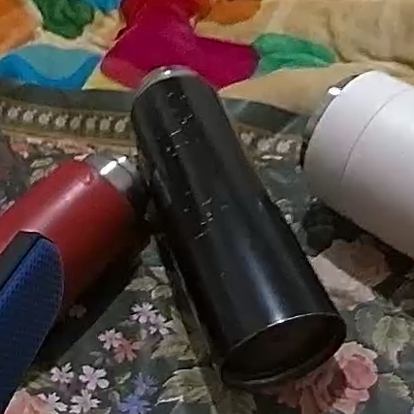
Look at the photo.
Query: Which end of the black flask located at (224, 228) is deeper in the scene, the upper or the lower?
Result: upper
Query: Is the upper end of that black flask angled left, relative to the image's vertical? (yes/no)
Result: yes
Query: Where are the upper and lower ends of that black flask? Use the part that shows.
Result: (158, 73) and (296, 380)
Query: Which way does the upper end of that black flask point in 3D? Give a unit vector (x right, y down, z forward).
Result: (-0.30, -0.71, 0.63)
